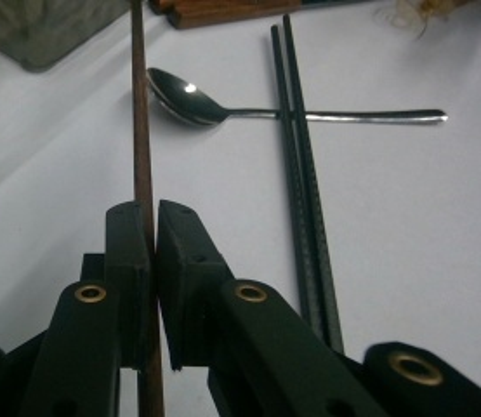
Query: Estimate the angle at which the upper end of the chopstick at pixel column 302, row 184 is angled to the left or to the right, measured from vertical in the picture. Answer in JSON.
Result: {"direction": "left", "degrees": 8}
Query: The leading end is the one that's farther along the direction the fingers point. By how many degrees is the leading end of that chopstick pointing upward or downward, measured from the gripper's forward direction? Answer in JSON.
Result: {"direction": "up", "degrees": 42}
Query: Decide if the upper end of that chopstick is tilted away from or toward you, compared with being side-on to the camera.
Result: away
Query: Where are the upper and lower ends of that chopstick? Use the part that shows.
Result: column 279, row 18 and column 324, row 351
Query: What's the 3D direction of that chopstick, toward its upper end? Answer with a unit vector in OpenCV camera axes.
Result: [-0.03, -0.85, 0.52]
